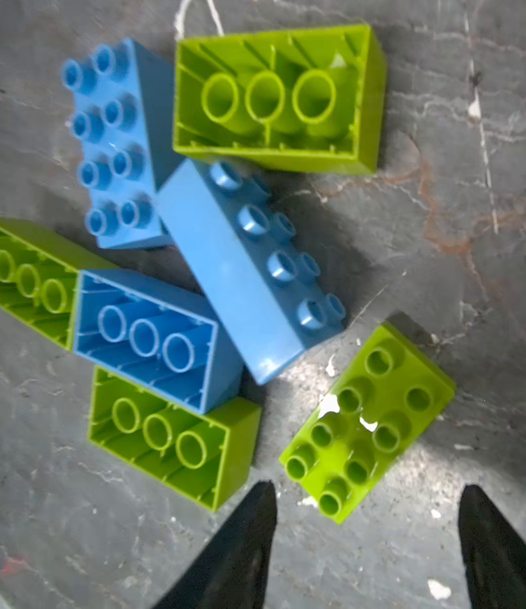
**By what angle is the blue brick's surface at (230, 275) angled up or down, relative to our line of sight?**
down by 2 deg

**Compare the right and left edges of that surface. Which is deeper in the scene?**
left

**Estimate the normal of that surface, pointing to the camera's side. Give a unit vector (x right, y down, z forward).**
(-0.57, 0.09, -0.82)

